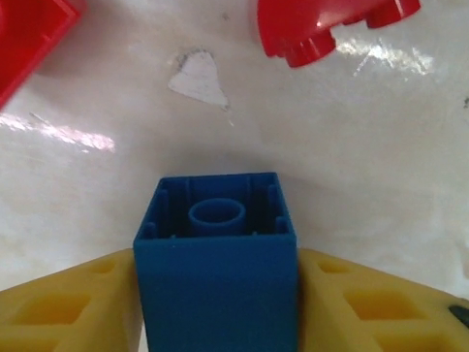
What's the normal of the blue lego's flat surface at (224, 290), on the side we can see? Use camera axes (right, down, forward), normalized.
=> x=0.03, y=0.34, z=-0.94
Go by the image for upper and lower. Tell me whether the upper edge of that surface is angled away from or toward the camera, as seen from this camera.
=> Toward
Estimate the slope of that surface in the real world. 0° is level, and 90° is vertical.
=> 3 degrees
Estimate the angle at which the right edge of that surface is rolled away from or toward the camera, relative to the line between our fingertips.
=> 2 degrees toward
